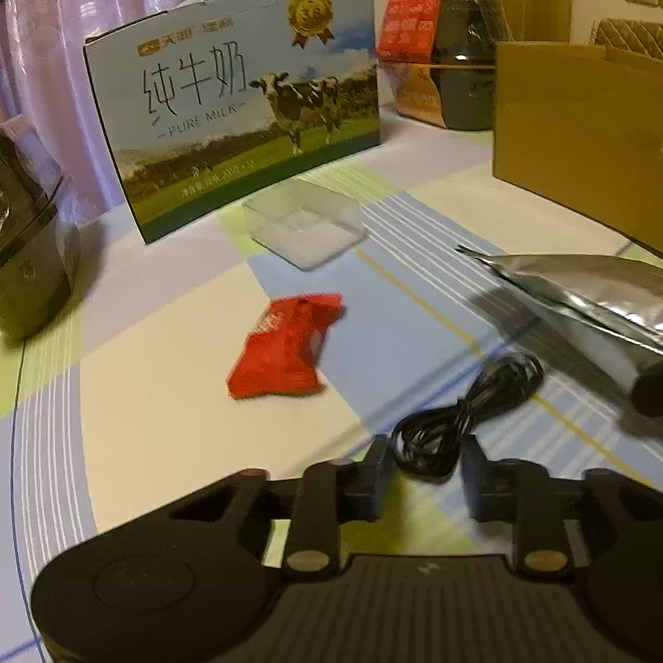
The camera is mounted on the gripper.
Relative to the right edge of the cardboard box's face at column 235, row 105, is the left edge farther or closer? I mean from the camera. closer
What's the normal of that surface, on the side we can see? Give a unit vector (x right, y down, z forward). x=0.52, y=0.52, z=-0.68
